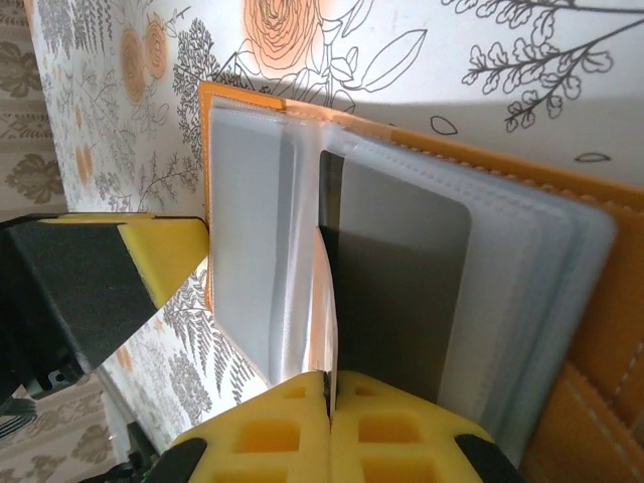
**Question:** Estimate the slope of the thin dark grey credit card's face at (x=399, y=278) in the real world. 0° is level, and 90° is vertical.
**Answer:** 3°

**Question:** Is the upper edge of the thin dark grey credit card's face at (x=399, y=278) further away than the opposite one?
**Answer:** no

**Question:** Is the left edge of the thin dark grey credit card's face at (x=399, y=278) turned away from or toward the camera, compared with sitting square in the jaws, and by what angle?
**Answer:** 52° away

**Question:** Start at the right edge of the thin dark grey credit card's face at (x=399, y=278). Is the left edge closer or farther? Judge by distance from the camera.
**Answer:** farther

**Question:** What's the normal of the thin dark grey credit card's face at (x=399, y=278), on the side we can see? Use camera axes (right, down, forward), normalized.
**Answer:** [-0.79, 0.16, -0.59]

